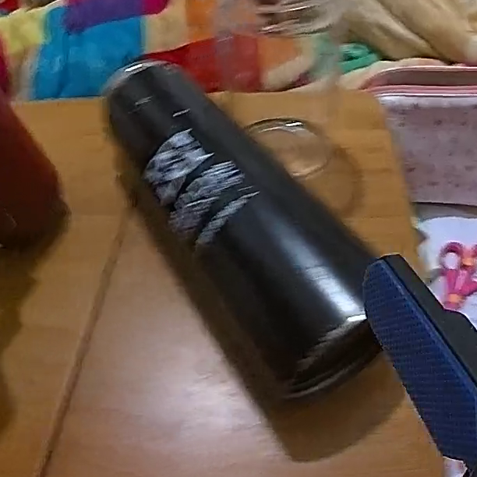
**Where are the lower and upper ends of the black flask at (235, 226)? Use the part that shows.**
(340, 383) and (127, 68)

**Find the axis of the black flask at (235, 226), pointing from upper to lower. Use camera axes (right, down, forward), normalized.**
x=0.47, y=0.70, z=-0.54

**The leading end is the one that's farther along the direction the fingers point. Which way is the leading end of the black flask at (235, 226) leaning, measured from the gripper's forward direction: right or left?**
Left

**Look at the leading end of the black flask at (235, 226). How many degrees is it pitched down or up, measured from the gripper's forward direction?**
Up by 21 degrees

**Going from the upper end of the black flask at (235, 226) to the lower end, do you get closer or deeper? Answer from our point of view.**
Closer

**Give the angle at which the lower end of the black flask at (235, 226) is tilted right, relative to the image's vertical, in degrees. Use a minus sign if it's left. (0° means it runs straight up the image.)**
34

